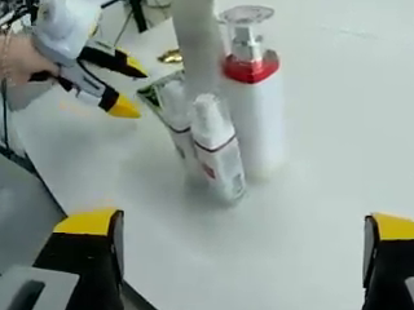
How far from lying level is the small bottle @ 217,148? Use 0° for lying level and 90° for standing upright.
82 degrees.
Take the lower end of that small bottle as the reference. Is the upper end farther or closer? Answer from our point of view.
Closer.
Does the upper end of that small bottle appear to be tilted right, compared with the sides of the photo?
No.
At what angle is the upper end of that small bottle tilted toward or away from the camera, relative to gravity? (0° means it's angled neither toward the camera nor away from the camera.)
8 degrees away from the camera.
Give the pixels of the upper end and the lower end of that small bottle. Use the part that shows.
203,93 and 231,203
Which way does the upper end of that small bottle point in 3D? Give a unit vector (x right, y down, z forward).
[-0.22, -0.76, -0.61]
